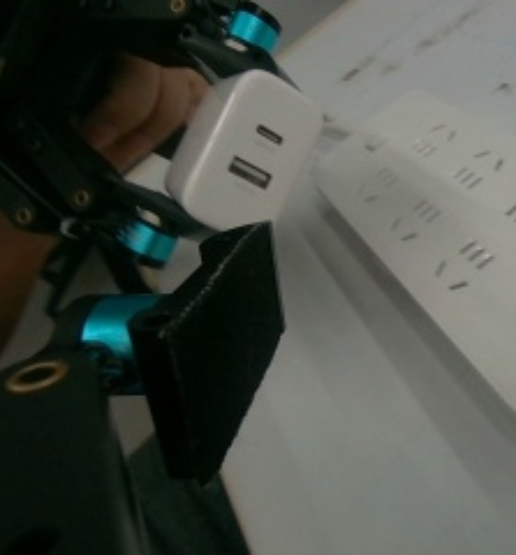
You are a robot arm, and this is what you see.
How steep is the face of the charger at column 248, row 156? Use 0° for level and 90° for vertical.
72 deg
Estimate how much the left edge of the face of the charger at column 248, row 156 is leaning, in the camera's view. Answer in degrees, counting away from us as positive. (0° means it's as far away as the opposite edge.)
-8
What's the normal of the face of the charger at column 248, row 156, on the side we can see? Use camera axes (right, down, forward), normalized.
(0.15, 0.20, -0.97)
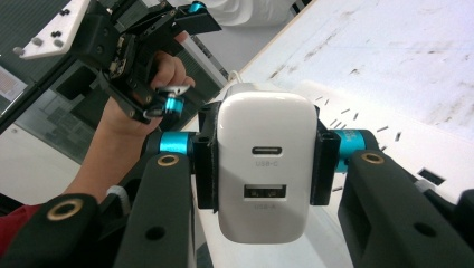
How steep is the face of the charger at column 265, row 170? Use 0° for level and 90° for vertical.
72 deg
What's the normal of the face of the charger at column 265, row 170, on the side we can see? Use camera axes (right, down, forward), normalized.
(-0.02, 0.23, -0.97)
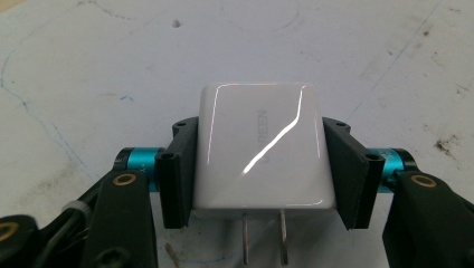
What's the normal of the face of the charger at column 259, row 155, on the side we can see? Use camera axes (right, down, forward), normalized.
(-0.01, -0.41, -0.91)
